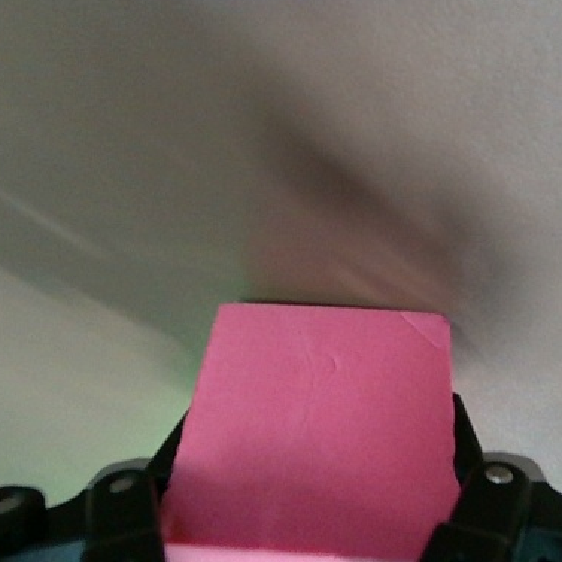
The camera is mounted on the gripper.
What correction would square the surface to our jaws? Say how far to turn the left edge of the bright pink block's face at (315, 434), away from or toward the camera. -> 0°
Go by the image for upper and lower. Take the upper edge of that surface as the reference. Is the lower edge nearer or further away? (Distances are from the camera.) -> nearer
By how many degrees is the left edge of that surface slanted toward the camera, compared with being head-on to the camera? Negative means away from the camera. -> -4
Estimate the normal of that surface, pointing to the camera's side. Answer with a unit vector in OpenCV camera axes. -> (-0.10, -0.67, -0.74)
